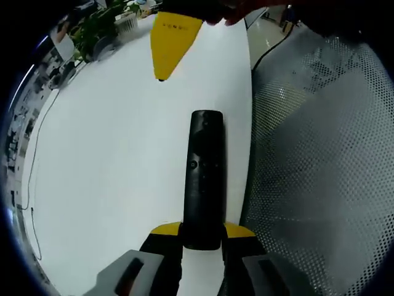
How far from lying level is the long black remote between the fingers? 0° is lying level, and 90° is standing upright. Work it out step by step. Ends: upper (208, 110); lower (202, 250)
Axis, lower to upper (right, down, forward): [0.06, -0.93, 0.36]
Up: [-0.05, -0.36, -0.93]
Result: 0°
